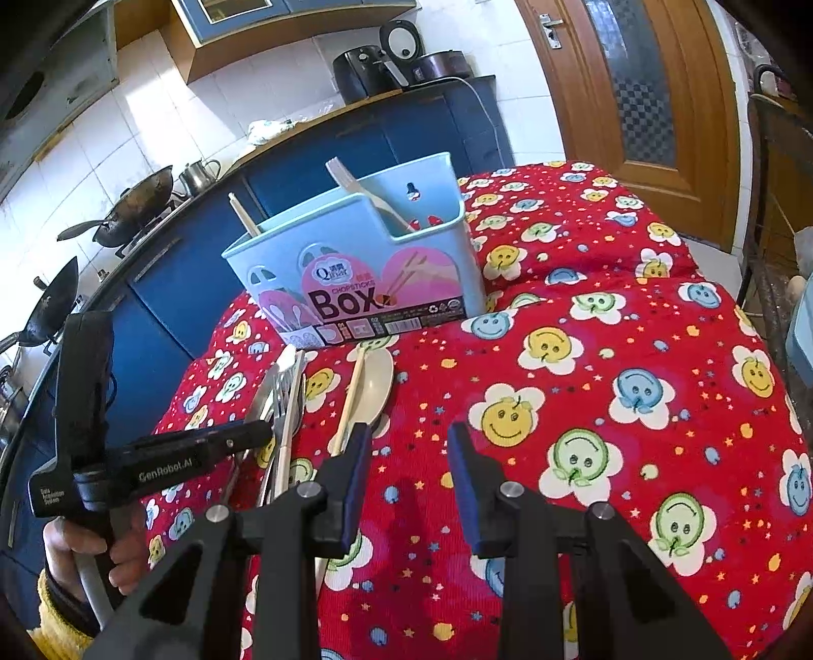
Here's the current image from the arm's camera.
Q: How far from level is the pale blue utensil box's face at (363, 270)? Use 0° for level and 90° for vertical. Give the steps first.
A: Normal (right, down, forward): [-0.12, 0.66, -0.75]
Up: [-0.36, -0.71, -0.61]
Result: 88 degrees
